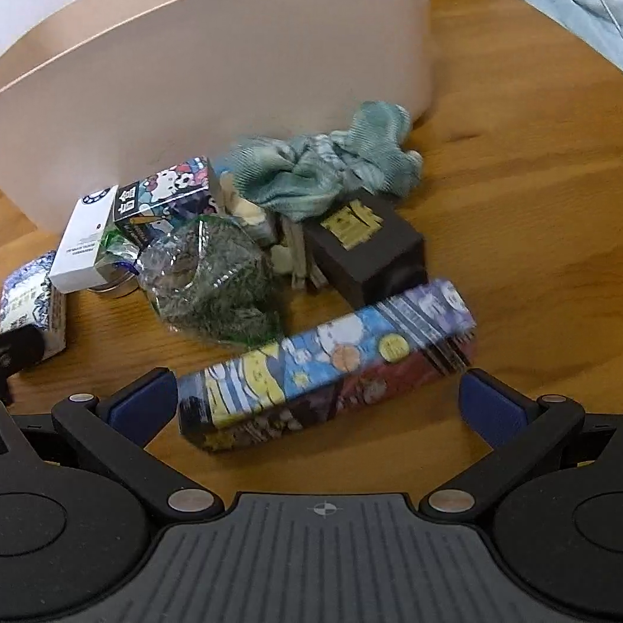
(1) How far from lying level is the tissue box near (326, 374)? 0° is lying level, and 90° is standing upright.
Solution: 0°
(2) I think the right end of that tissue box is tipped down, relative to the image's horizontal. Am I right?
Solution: no
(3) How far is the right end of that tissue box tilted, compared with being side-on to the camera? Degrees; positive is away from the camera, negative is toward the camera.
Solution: -4
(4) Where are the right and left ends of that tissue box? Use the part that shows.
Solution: (471, 316) and (178, 424)
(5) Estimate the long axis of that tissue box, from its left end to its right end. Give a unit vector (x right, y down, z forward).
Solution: [0.93, -0.35, -0.05]
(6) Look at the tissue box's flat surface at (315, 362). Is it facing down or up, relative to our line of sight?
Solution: up
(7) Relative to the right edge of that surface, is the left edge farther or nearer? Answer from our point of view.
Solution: farther
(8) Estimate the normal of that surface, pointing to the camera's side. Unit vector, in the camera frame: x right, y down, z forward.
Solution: [-0.24, -0.51, -0.83]
